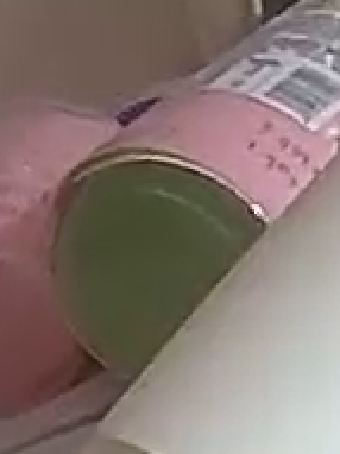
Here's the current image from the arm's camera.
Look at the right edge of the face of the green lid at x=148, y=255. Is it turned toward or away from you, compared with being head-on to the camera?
toward me
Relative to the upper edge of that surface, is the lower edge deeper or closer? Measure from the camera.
deeper
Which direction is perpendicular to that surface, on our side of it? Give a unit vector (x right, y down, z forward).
[-0.53, 0.39, -0.75]
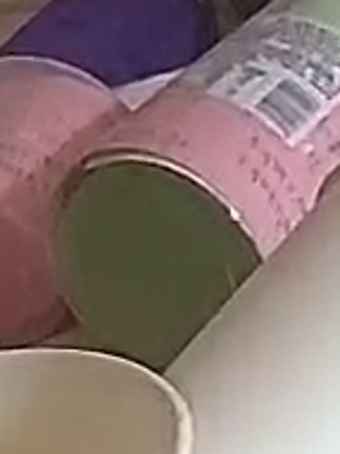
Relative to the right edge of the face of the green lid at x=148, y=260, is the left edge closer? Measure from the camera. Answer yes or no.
no
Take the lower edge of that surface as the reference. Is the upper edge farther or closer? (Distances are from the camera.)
closer
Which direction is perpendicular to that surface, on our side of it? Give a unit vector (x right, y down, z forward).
[-0.51, 0.42, -0.75]
